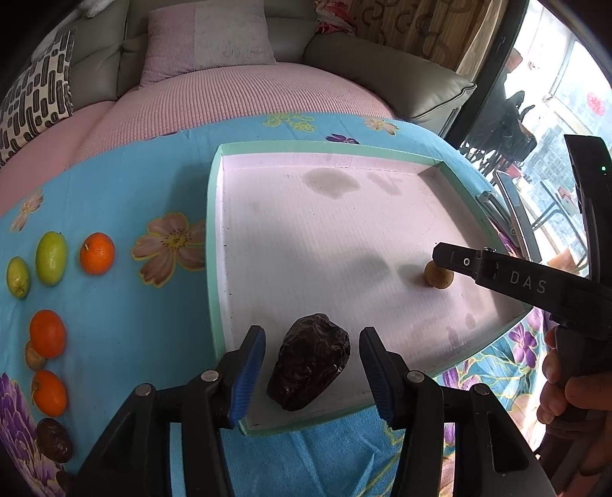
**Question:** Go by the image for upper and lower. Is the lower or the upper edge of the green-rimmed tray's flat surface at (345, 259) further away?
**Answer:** Upper

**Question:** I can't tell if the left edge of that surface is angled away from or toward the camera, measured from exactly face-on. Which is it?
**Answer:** Toward

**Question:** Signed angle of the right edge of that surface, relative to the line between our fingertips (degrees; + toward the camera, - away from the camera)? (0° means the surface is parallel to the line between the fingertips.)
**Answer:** -10

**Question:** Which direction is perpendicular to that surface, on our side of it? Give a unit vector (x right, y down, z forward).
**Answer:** x=0.17, y=-0.57, z=-0.80

